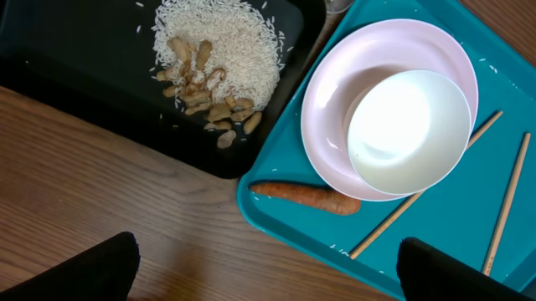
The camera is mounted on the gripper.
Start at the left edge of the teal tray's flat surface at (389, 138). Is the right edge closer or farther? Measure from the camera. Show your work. Normal (right, down, forward): x=0.08, y=0.33, z=-0.94
Result: Farther
